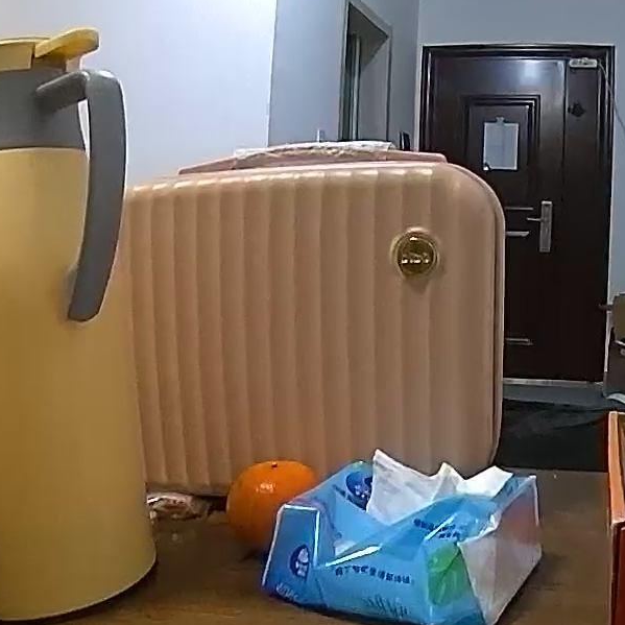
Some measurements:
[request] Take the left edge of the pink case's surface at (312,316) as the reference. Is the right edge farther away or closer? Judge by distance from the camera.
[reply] Closer
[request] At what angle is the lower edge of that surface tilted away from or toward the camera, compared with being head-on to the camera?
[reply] Away by 6 deg
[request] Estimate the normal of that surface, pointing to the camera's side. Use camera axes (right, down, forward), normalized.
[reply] x=-0.30, y=0.10, z=-0.95
